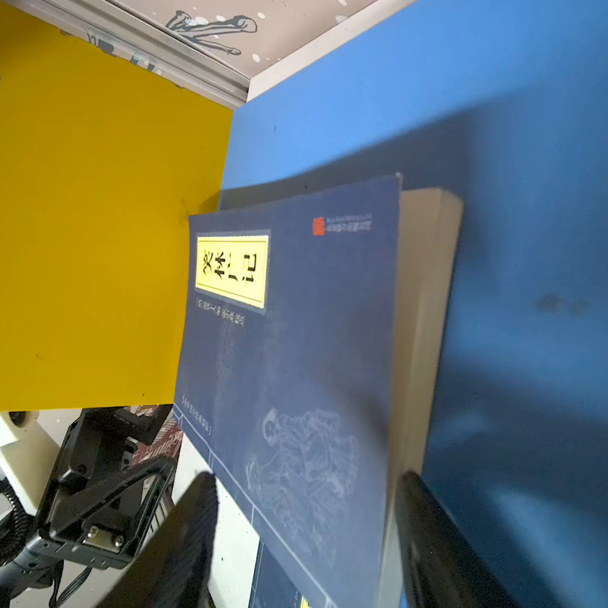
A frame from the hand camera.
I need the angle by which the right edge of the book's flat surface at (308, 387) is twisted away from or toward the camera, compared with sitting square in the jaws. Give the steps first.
Normal (right, down, forward): x=-0.82, y=-0.03, z=-0.57
Line between the fingertips: x=1.00, y=0.00, z=0.00
Result: 56° toward

